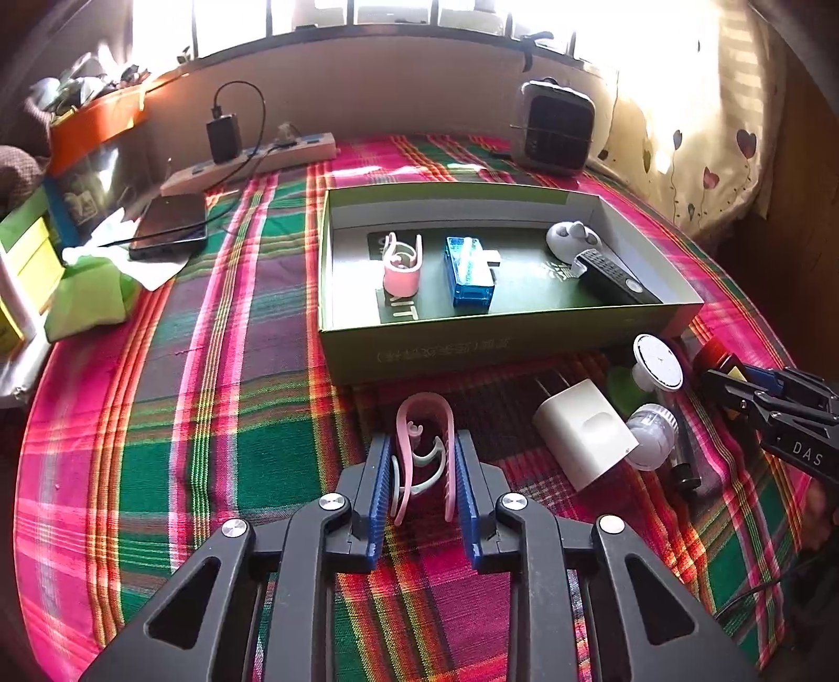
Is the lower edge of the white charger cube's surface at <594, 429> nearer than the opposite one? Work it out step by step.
Normal (right, down, forward): [0.06, -0.69, -0.72]
Result: Yes
